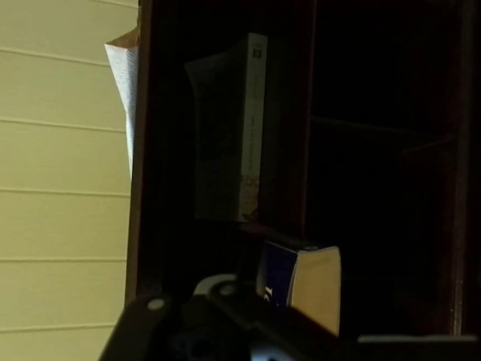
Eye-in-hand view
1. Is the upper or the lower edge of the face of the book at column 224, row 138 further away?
upper
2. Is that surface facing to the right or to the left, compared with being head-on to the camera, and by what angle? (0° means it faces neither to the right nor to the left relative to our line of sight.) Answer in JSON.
{"direction": "left", "degrees": 60}
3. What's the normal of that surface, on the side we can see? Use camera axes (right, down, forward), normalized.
x=-0.84, y=-0.08, z=-0.54
